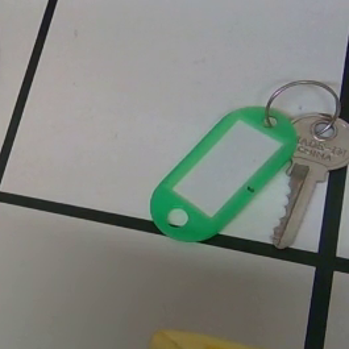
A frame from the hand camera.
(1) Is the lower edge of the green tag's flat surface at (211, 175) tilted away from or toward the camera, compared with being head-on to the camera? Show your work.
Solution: Normal (right, down, forward): [-0.09, -0.39, -0.92]
Result: Toward
